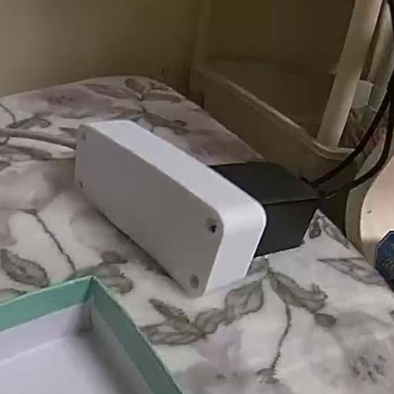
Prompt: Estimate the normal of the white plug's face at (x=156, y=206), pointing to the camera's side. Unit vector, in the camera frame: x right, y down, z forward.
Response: [-0.72, 0.14, -0.68]

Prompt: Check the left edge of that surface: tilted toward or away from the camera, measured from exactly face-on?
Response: away

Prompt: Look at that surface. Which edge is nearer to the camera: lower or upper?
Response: upper

